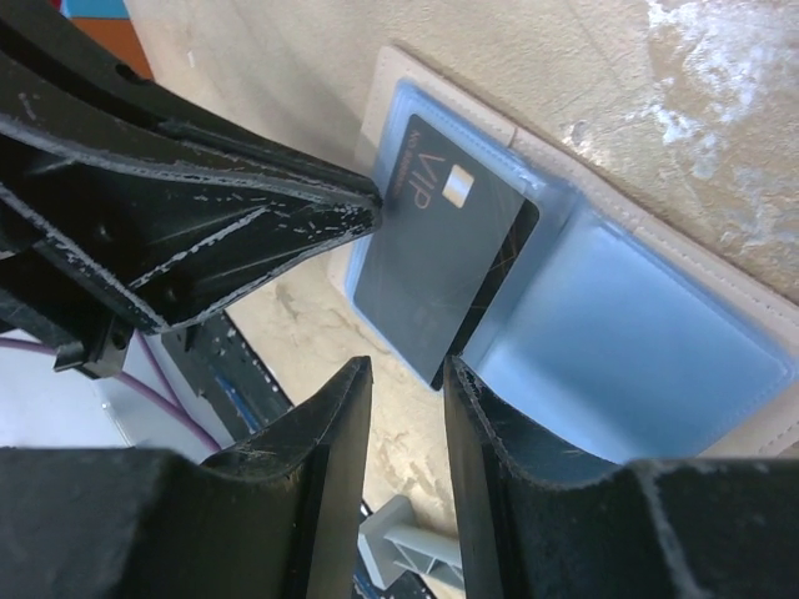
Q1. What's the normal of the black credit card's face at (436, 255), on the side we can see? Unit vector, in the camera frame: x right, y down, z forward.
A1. x=-0.72, y=0.28, z=-0.63

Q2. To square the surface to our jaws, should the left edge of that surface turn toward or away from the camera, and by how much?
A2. turn it 45 deg toward the camera

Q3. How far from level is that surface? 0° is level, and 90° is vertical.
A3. 3 deg

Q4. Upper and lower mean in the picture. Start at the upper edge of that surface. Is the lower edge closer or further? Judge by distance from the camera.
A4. further

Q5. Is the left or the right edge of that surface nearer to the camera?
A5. the right edge

